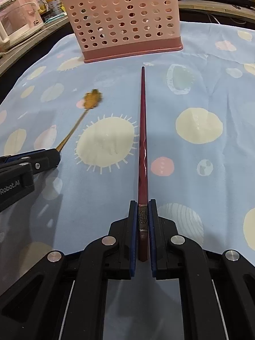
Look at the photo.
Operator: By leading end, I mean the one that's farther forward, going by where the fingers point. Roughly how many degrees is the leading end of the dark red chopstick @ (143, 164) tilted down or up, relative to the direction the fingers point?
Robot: up by 42 degrees
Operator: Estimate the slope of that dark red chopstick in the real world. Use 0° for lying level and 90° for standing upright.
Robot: 3 degrees
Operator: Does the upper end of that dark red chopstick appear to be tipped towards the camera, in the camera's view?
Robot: nope
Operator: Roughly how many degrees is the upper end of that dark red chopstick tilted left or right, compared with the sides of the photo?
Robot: 0 degrees
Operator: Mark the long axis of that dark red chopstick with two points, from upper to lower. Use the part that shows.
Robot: (143, 66) and (143, 261)
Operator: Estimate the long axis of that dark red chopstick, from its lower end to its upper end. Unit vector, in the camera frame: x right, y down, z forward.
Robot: [0.05, -0.85, 0.52]
